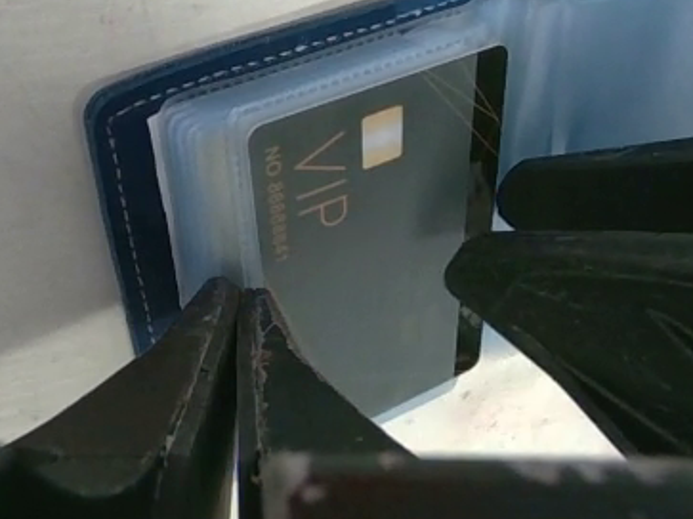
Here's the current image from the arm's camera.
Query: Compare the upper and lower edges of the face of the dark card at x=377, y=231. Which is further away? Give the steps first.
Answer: Normal (right, down, forward): x=0.53, y=0.51, z=-0.68
Result: The lower edge.
